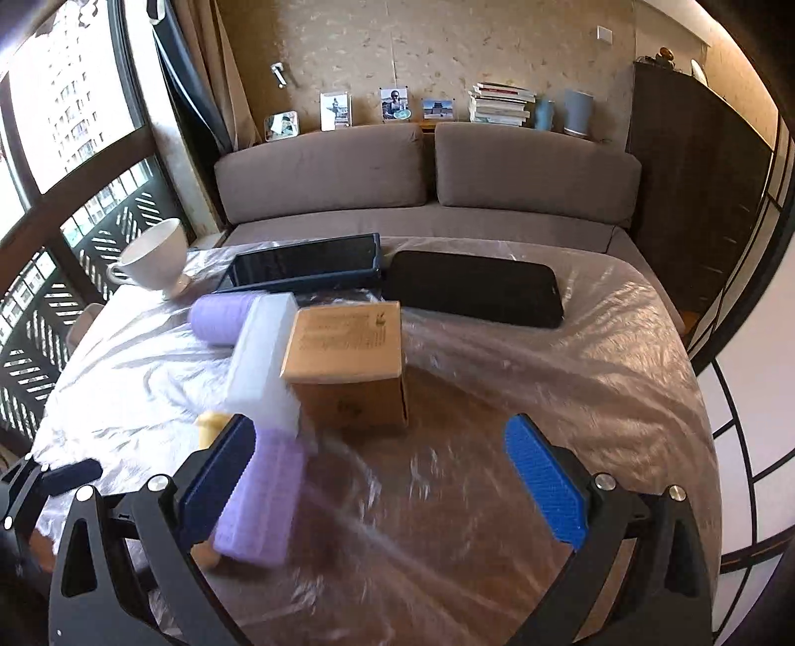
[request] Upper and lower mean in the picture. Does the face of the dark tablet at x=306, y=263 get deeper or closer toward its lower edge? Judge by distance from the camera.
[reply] closer
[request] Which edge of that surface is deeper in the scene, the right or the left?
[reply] left
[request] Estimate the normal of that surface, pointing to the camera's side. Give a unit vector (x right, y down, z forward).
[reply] x=-0.07, y=-0.67, z=-0.74
